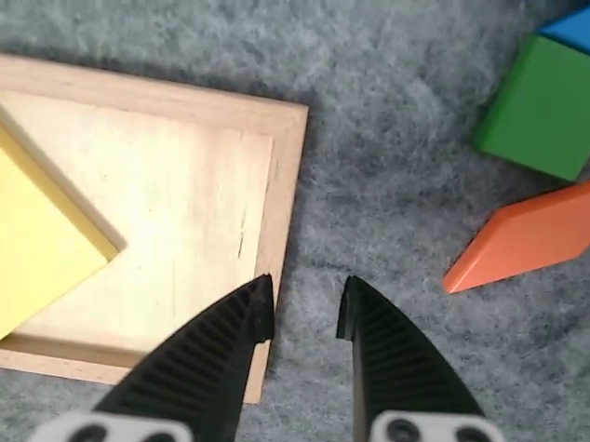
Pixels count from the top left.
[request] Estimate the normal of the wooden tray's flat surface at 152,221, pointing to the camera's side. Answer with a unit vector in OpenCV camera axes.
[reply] (-0.04, 0.36, -0.93)
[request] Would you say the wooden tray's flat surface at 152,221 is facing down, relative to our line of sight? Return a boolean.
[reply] True
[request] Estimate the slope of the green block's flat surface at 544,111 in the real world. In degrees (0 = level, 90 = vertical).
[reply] 2°
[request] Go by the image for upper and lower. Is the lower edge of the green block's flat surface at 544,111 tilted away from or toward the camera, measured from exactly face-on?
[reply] Away
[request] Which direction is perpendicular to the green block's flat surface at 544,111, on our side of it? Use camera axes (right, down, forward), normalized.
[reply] (-0.01, 0.38, -0.92)
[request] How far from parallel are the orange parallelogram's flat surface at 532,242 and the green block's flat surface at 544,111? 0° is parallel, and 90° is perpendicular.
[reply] 5°
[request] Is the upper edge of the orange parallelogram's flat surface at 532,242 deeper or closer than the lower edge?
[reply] Closer
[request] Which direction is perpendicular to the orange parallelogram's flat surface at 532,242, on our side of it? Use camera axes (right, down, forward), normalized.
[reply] (0.01, 0.46, -0.89)
